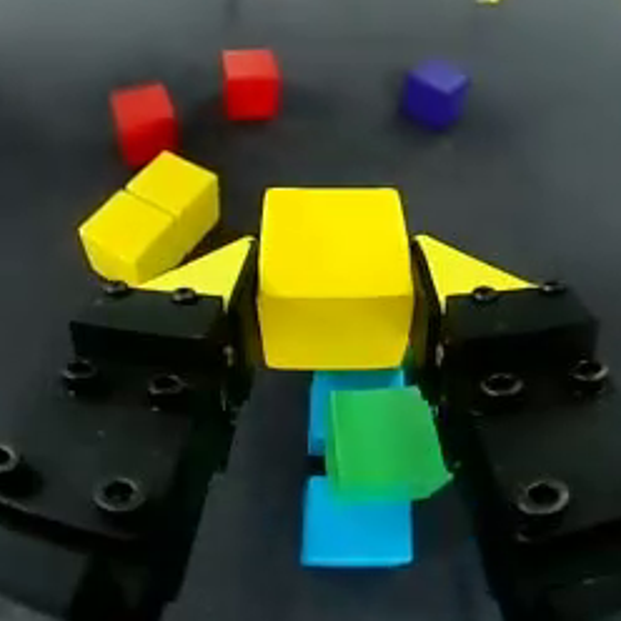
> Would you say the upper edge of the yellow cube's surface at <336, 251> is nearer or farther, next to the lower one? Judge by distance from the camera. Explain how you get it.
Normal (right, down, forward): [0.01, -0.57, -0.82]
Result: Farther
